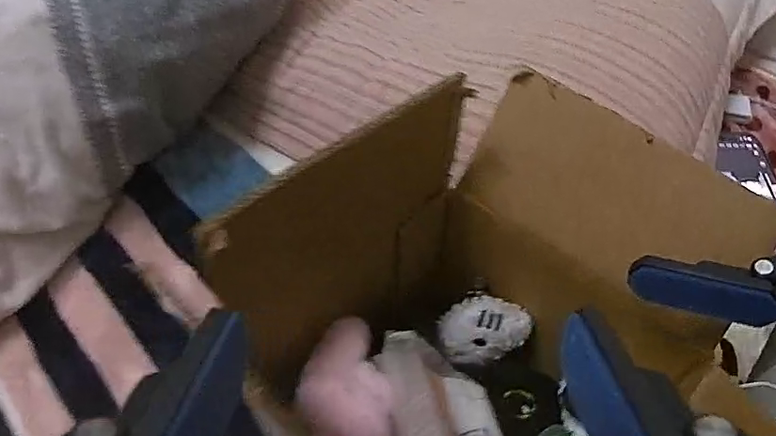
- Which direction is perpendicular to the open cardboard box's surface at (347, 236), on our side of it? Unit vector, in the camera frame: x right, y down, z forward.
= x=0.70, y=0.52, z=-0.48
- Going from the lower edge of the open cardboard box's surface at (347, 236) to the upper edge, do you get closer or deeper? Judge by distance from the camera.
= Closer.
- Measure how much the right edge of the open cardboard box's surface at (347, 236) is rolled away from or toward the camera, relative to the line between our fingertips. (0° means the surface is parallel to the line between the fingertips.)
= Away by 46°.
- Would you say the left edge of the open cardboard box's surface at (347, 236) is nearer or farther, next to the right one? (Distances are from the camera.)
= Nearer.
